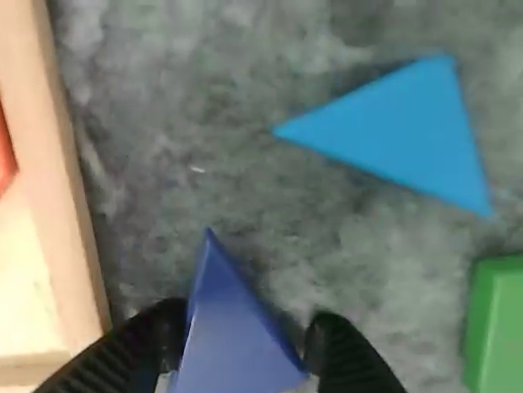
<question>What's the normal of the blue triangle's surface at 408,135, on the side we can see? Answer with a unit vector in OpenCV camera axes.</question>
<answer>(0.05, 0.26, -0.96)</answer>
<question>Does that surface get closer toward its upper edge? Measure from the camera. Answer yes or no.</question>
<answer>yes</answer>
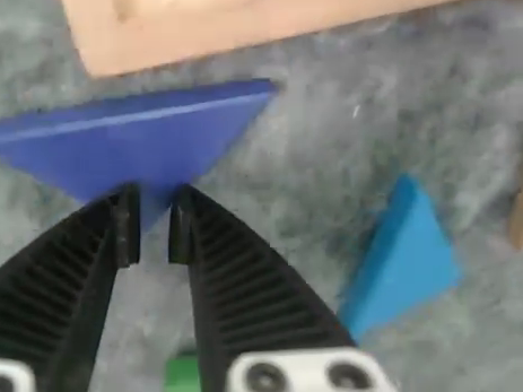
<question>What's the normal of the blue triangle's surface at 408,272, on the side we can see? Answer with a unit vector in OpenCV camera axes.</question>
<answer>(0.25, 0.50, -0.83)</answer>
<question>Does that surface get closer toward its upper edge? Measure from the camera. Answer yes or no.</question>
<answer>yes</answer>
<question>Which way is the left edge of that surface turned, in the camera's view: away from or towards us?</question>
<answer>towards</answer>
